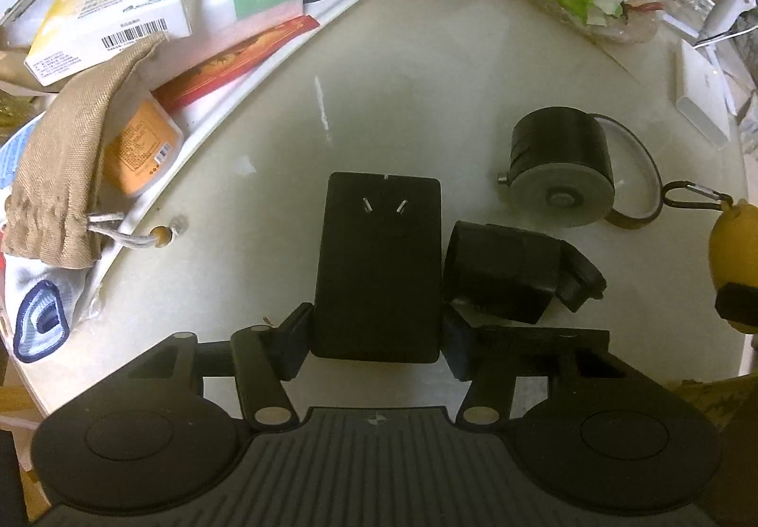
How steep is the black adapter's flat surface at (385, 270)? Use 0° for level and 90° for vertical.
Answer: 4 deg
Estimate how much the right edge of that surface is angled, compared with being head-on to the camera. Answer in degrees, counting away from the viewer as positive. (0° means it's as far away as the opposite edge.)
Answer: 0
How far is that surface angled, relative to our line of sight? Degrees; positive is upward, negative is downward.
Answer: 17
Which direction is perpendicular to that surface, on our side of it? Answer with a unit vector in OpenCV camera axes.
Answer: [-0.02, -0.30, -0.95]
